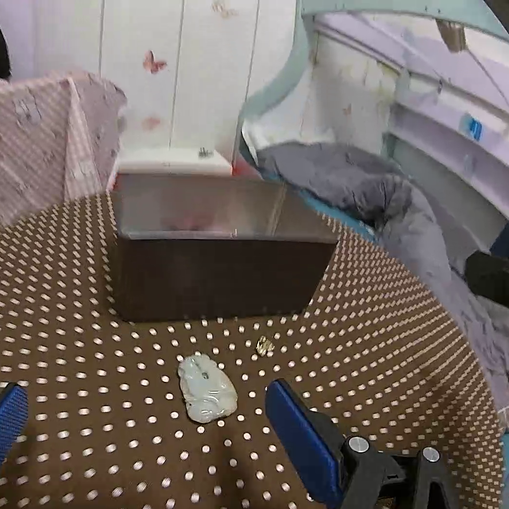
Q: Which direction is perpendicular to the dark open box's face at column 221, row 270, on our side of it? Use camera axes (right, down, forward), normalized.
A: x=0.34, y=0.57, z=-0.75
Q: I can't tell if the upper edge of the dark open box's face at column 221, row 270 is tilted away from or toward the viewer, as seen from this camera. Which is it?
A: toward
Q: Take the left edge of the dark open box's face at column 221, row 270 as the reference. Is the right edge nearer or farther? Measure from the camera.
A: farther
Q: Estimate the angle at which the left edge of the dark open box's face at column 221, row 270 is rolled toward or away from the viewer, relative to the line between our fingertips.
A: 4° toward
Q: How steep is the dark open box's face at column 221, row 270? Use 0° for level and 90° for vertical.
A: 89°
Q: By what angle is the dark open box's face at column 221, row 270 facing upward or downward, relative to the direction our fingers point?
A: 28° down
